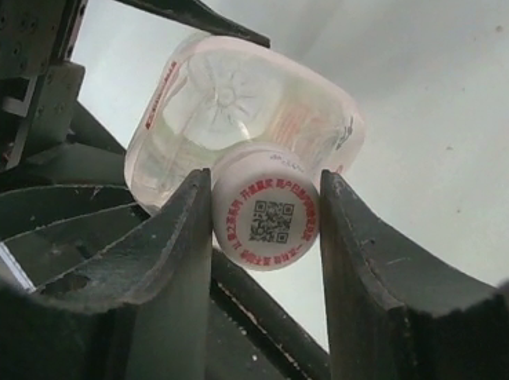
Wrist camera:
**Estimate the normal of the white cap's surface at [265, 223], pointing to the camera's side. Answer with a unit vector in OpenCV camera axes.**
(0.17, 0.37, -0.91)

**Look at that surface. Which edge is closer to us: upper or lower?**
The upper edge

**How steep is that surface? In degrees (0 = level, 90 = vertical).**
43°

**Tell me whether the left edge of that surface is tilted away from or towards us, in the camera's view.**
Towards us

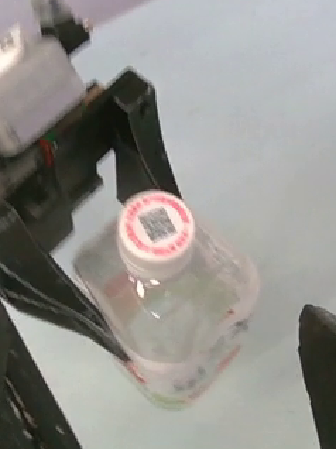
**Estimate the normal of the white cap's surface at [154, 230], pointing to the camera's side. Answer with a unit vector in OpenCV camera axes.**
(0.05, -0.40, -0.92)

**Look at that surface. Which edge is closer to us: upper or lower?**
The lower edge

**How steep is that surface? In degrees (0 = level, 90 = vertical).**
16°

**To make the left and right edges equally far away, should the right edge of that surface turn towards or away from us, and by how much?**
Turn it 2° towards us

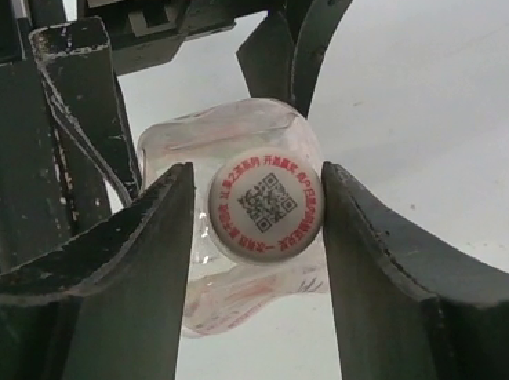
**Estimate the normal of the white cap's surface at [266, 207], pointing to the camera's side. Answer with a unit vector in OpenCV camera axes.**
(0.16, -0.05, -0.99)

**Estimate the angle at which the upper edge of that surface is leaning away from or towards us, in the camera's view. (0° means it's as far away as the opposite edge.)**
1° away from us

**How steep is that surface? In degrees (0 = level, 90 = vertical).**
11°

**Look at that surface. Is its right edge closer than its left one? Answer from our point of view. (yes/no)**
No

